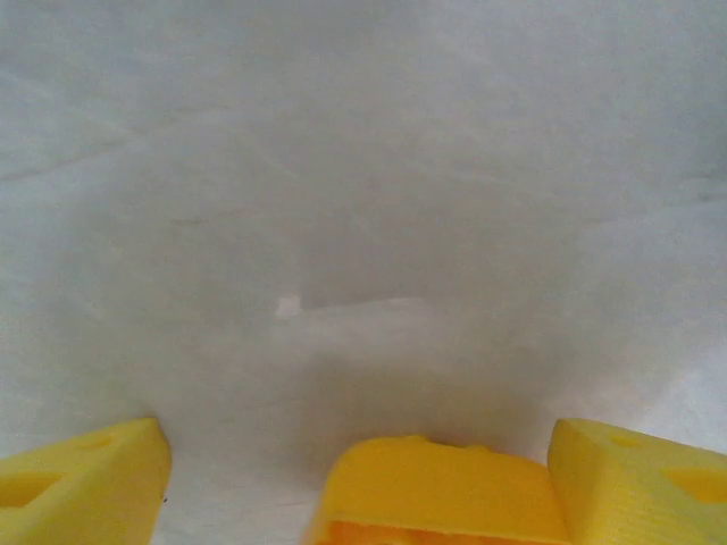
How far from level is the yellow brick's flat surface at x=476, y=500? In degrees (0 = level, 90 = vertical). 86°
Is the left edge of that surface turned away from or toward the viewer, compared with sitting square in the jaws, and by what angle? 12° toward
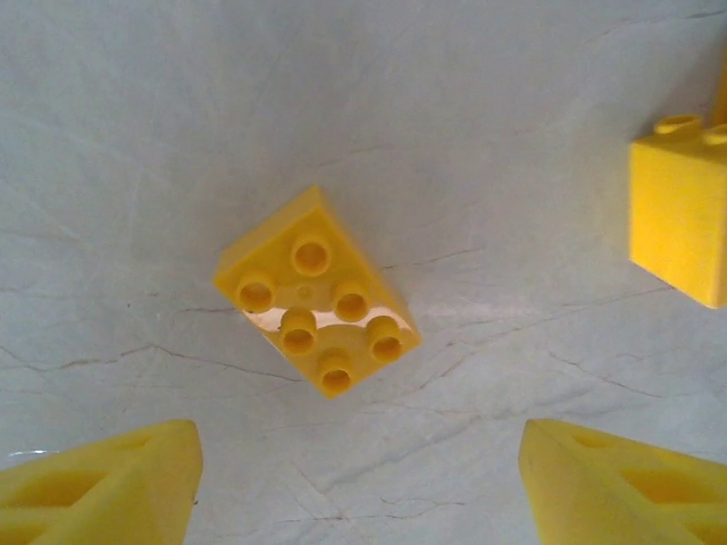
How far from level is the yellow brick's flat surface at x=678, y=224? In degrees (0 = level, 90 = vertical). 89°
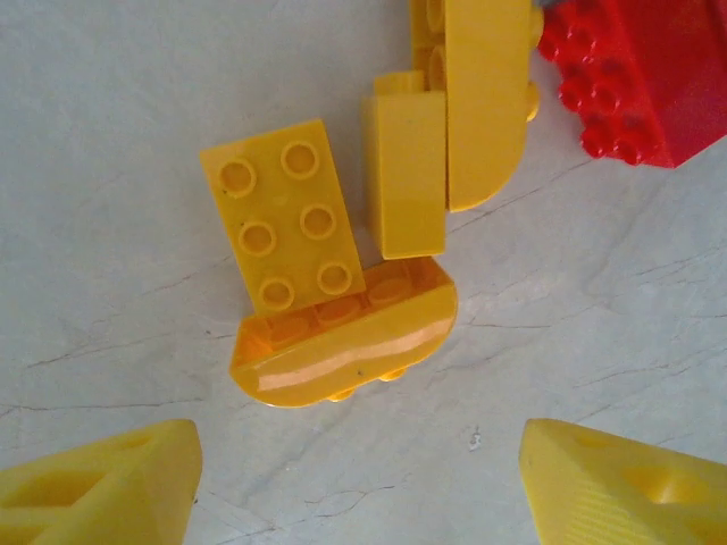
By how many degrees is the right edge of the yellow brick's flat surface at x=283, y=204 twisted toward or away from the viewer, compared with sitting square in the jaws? 5° away
